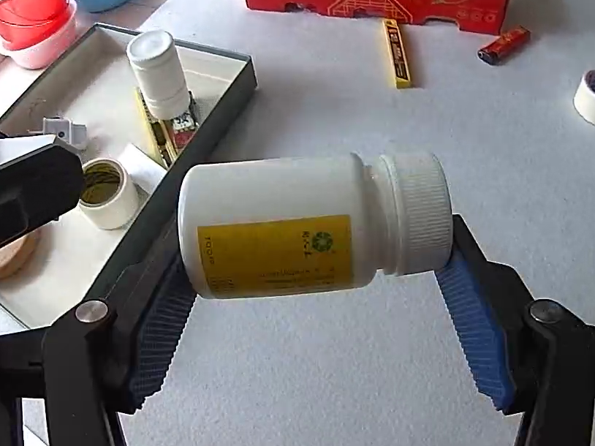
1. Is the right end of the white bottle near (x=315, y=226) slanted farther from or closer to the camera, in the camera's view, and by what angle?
Farther from the camera by 4°.
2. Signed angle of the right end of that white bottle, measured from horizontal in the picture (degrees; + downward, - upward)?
-6
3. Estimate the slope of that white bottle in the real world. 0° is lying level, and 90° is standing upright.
4°.
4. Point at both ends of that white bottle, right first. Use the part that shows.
(x=451, y=209) and (x=179, y=236)
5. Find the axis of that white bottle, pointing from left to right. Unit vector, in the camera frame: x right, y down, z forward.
x=1.00, y=-0.09, z=0.03
